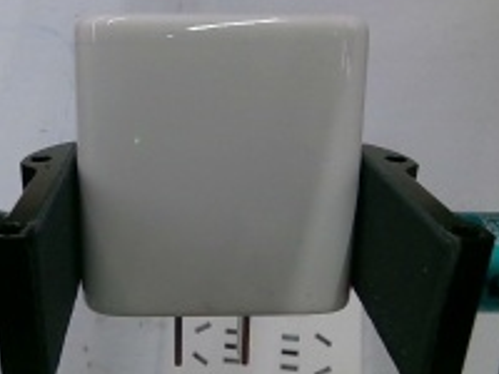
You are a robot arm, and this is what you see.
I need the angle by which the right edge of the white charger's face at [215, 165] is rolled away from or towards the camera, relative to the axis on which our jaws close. 0 deg
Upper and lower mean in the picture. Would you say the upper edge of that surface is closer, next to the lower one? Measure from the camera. yep
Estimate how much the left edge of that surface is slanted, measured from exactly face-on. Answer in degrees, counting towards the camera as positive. 6
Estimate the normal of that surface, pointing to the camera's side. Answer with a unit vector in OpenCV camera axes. x=0.16, y=0.19, z=-0.97
